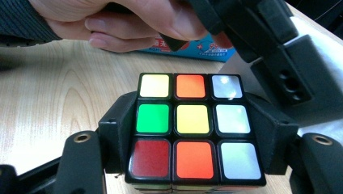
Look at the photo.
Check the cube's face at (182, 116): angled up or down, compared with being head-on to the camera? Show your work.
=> Normal (right, down, forward): [0.01, -0.54, -0.84]
Result: Up.
